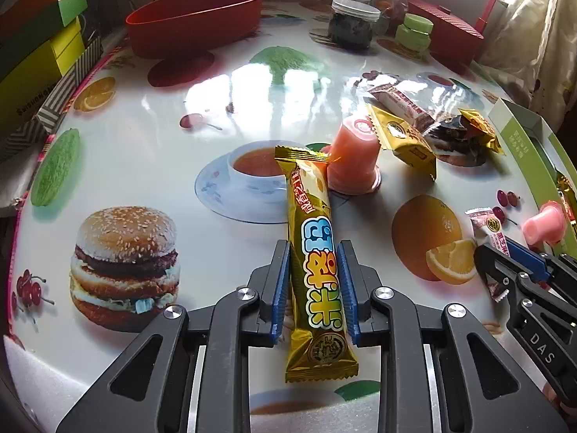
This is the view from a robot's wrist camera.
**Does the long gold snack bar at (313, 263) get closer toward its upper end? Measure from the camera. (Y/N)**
N

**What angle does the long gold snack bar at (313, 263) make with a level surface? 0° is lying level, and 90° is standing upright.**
1 degree

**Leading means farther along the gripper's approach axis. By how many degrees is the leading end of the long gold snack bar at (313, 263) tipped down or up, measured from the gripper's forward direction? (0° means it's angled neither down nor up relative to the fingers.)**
up by 43 degrees

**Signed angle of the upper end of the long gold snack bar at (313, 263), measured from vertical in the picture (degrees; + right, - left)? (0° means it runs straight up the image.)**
-4

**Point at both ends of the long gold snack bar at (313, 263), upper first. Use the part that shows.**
(304, 144) and (322, 380)

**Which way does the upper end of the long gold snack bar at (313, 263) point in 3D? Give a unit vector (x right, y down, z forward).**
(-0.03, -0.91, 0.41)

